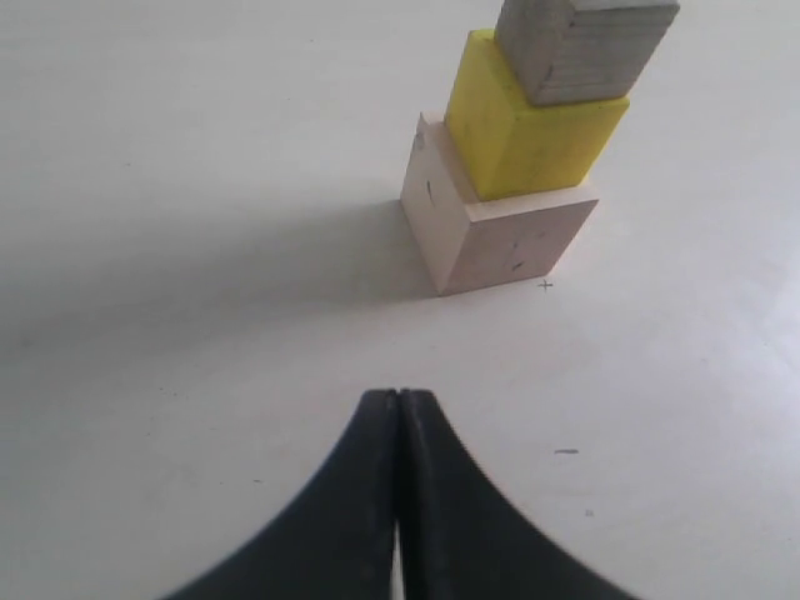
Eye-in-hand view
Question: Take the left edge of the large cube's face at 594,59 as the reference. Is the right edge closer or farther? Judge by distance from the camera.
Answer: farther

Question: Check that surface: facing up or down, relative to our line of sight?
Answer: down

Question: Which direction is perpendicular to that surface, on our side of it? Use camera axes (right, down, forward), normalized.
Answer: x=0.28, y=0.86, z=-0.43

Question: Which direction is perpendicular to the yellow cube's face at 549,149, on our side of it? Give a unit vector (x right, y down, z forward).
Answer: x=0.30, y=0.85, z=-0.44

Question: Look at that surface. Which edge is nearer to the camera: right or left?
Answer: the left edge

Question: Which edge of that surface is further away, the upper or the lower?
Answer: the lower edge

